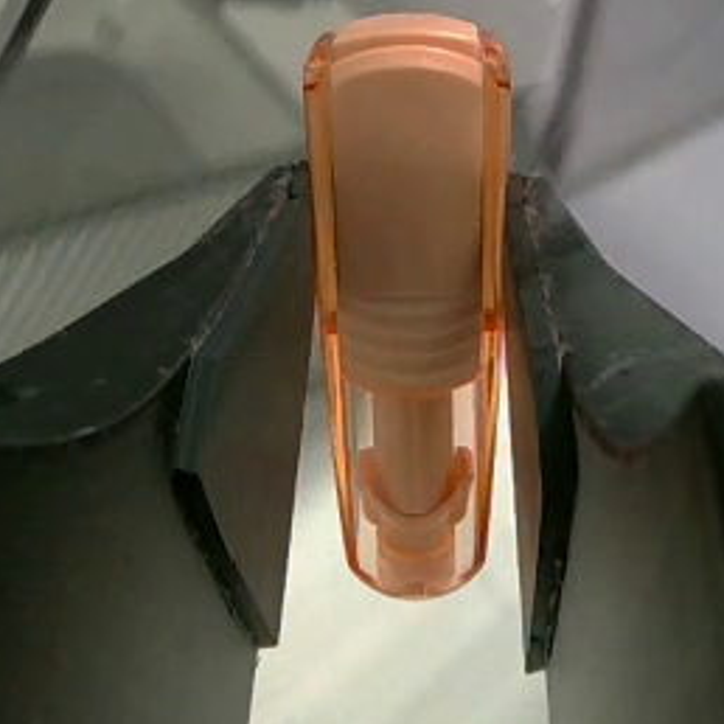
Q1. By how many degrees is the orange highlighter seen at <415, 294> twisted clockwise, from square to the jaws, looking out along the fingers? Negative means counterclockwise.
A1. 0

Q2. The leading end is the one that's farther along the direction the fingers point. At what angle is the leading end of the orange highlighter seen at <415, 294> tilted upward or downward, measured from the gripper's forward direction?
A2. 58° up.

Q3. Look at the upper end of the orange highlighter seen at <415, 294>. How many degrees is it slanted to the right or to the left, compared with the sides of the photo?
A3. 1° left.

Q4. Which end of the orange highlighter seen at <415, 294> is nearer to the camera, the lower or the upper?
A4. Upper.

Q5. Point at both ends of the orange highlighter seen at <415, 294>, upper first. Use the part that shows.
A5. <411, 15> and <419, 599>

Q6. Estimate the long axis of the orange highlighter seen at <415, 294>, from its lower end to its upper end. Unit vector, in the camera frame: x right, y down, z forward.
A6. x=-0.04, y=-0.84, z=-0.55

